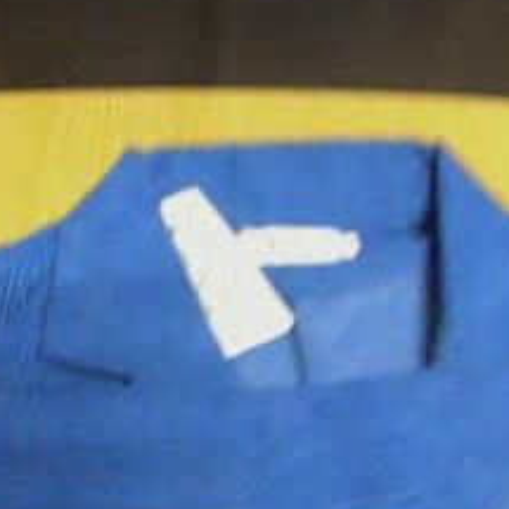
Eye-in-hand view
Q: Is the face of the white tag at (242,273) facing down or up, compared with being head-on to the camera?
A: Up.
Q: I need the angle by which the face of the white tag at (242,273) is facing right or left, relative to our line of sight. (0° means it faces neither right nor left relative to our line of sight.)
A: Right by 7°.
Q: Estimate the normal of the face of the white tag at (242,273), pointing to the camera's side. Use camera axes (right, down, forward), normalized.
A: [0.10, -0.71, -0.70]
